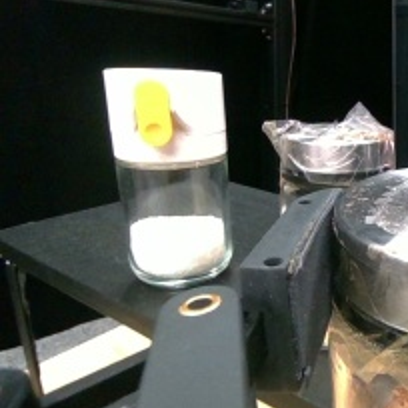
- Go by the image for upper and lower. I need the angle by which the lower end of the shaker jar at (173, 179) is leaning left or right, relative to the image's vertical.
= 4° right.
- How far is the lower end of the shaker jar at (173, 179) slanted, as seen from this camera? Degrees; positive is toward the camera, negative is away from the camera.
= -23
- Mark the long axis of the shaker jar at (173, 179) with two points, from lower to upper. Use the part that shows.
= (182, 287) and (165, 69)
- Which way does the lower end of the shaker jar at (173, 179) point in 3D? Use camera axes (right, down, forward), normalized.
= (0.05, 0.91, 0.42)
